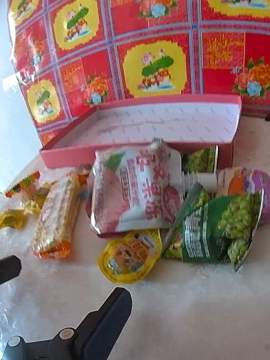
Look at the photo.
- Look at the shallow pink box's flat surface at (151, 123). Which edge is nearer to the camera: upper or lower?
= The lower edge
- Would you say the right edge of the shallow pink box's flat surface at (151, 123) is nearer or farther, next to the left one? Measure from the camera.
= Nearer
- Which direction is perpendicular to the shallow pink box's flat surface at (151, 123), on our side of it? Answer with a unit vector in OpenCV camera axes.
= [-0.26, -0.76, -0.59]
